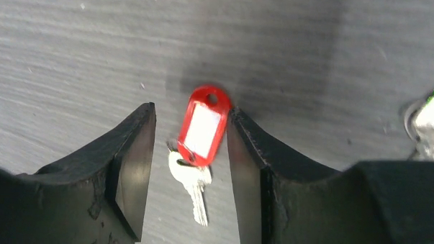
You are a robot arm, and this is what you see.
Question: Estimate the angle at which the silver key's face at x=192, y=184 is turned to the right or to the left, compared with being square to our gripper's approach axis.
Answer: 23 degrees to the left

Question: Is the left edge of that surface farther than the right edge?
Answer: Yes

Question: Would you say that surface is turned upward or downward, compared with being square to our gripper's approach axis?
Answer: Upward

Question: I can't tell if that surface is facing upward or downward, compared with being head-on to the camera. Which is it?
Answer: Downward

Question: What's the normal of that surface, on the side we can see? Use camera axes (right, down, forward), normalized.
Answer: [-0.31, 0.53, -0.79]

